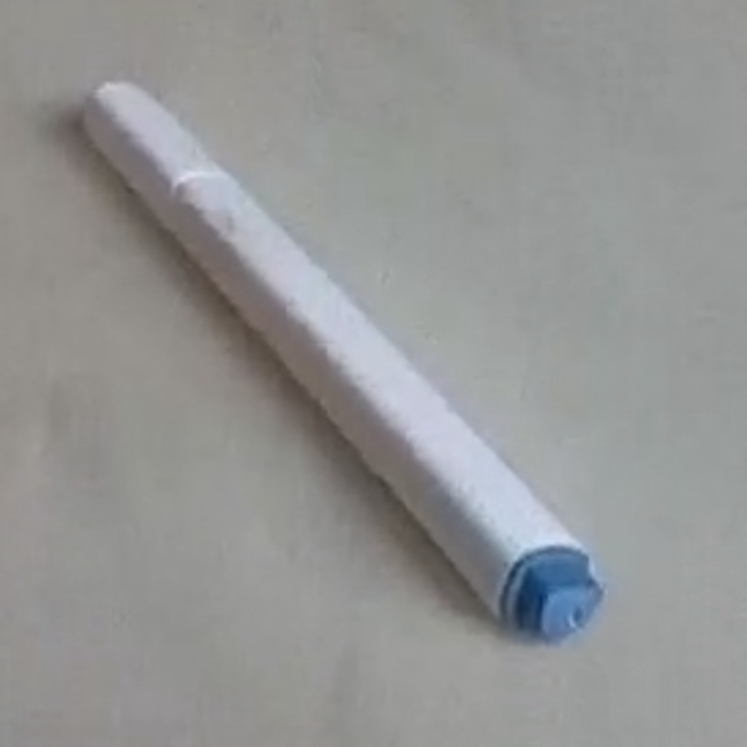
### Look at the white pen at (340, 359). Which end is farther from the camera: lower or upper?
upper

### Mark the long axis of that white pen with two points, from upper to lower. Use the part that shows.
(94, 88) and (582, 633)

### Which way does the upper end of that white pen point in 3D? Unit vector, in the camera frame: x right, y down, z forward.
x=-0.53, y=-0.58, z=0.61

